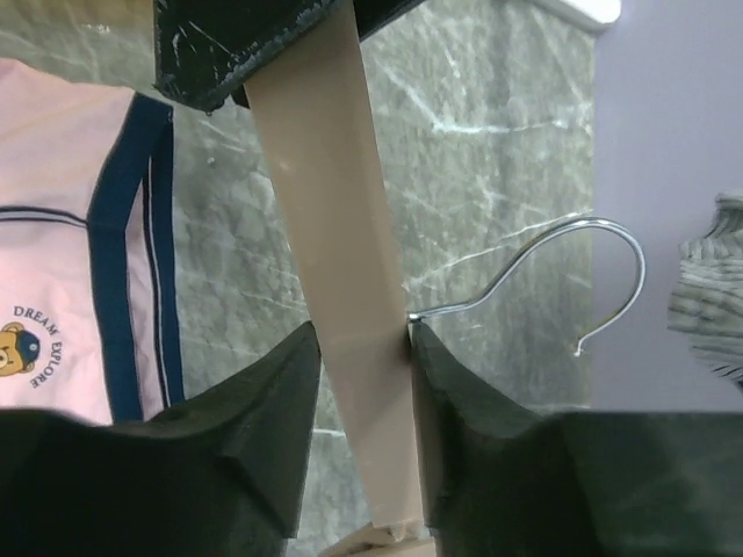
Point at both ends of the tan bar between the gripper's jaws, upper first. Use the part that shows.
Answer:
[294, 10] and [401, 526]
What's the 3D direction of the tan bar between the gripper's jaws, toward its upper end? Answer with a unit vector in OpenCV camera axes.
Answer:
x=-0.17, y=-0.89, z=-0.42
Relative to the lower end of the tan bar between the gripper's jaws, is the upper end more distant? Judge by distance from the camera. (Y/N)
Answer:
N
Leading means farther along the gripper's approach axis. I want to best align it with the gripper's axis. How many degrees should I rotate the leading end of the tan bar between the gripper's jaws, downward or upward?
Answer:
turn it 65 degrees downward
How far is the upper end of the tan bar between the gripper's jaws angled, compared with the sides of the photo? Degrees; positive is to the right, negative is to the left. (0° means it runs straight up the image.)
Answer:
-12
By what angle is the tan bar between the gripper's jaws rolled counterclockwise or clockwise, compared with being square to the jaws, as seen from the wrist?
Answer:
10 degrees counterclockwise
